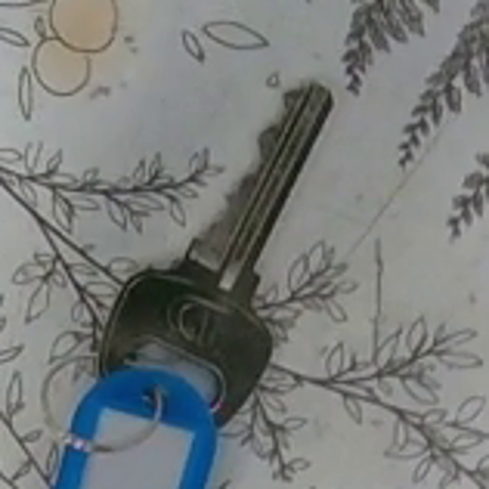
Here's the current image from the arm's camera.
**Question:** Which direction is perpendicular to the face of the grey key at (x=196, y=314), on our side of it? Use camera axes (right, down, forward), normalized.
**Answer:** (0.03, -0.02, -1.00)

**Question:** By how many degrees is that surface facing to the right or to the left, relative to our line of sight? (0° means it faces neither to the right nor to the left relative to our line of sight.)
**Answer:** 0 degrees

